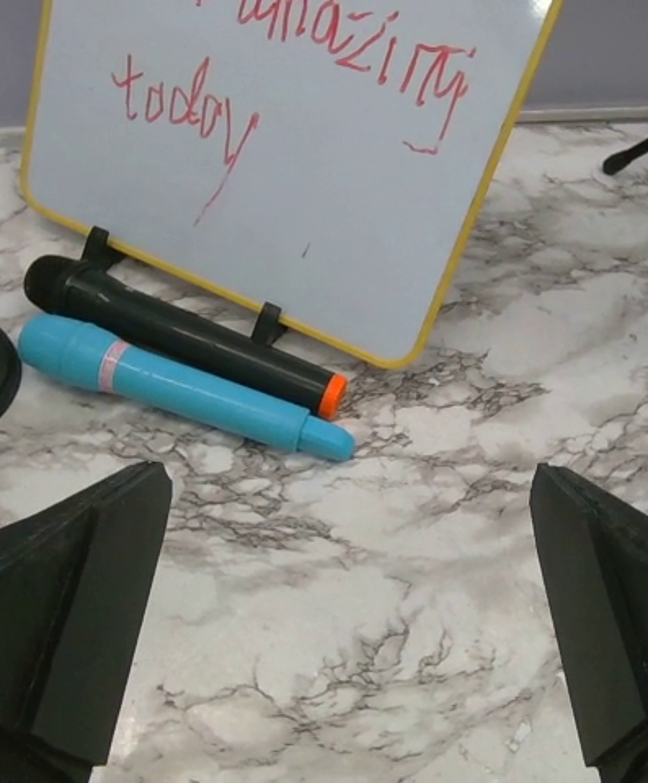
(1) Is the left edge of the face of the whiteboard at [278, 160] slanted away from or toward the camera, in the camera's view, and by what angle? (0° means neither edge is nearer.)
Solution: 24° away
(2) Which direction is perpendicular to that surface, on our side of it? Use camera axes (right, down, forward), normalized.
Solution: x=-0.35, y=0.26, z=-0.90
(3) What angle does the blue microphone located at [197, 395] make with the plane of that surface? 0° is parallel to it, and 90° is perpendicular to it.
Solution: 11°
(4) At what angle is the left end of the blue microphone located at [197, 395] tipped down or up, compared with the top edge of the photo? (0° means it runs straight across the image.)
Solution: 19° up
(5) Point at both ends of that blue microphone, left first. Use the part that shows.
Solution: [20, 335] and [354, 449]
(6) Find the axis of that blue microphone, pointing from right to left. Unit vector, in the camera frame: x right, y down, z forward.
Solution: x=-0.94, y=-0.32, z=0.06
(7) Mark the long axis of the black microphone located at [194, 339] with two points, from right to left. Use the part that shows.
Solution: [340, 401] and [28, 269]
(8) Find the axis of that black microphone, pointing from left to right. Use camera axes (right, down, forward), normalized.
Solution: x=0.91, y=0.39, z=-0.11
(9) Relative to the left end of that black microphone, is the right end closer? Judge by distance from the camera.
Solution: yes
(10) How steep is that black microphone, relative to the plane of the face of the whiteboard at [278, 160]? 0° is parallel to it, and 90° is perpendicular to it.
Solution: 7°
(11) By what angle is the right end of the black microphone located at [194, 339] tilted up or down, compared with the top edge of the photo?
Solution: 23° down
